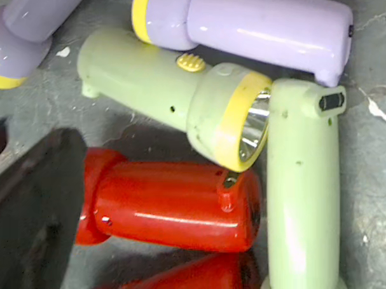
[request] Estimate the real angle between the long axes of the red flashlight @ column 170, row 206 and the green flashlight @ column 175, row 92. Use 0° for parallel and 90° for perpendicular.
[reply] 18 deg
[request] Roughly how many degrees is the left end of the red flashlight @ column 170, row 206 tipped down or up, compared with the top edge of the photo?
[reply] up by 6 deg
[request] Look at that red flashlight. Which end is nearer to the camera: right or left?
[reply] right
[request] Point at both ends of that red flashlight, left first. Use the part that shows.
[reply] column 73, row 195 and column 260, row 216
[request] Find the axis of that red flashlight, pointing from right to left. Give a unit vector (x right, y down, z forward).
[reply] (-0.87, -0.09, 0.49)
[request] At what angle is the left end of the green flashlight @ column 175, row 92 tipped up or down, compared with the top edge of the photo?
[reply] up by 25 deg
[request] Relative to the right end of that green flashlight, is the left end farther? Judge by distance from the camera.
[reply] yes
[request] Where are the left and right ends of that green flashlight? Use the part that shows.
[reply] column 81, row 47 and column 267, row 135
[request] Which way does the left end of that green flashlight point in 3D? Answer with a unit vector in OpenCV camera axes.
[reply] (-0.77, -0.38, 0.51)
